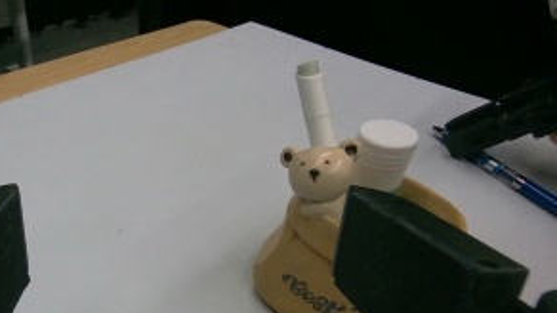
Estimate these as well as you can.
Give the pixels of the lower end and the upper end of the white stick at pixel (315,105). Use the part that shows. (324,146) and (305,62)
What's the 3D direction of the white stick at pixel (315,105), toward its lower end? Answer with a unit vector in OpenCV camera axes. (0.24, 0.97, -0.01)
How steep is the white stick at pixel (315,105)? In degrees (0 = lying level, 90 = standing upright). 48 degrees
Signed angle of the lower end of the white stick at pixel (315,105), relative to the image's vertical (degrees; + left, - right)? -12
